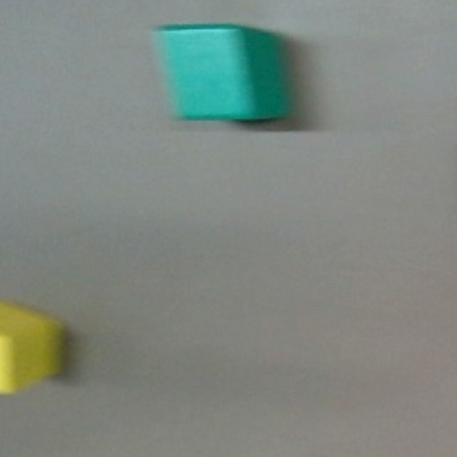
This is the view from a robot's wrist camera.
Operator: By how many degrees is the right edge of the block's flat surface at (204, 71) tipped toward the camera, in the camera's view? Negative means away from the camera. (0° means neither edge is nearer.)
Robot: 30
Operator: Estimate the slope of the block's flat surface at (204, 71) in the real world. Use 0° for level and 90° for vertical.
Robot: 2 deg.
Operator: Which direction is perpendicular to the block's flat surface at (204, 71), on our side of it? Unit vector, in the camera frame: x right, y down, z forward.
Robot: [-0.49, 0.21, -0.85]
